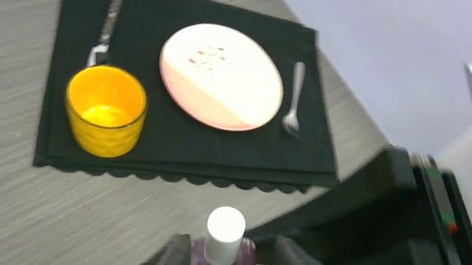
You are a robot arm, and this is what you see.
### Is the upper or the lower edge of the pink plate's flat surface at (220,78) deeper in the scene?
Upper

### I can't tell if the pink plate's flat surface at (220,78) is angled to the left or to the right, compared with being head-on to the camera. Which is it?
Right

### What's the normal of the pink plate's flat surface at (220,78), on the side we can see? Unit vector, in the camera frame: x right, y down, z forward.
(0.34, -0.49, -0.80)

